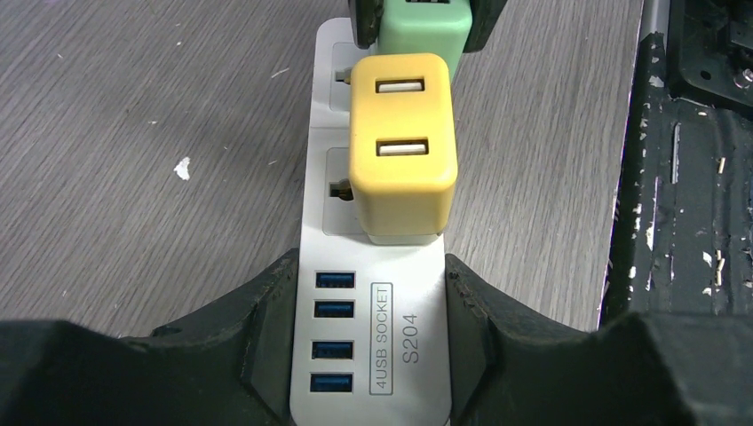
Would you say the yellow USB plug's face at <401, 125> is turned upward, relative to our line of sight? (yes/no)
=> Yes
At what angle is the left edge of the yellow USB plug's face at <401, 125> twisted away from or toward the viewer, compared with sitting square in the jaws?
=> Away by 2°
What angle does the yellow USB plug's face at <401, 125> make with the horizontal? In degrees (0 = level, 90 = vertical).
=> 10°
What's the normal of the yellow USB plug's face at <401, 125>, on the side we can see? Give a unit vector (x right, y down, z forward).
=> x=-0.04, y=-0.34, z=-0.94
